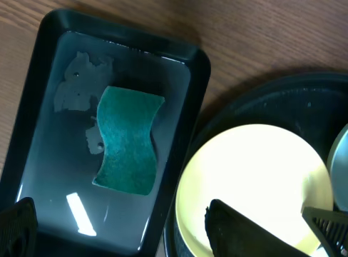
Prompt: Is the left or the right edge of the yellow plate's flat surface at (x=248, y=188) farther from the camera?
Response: right

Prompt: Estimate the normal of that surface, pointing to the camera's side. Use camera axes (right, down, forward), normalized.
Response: [0.23, 0.07, -0.97]

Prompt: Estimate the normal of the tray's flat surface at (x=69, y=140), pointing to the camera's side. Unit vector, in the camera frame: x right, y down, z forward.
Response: [0.22, 0.04, -0.97]

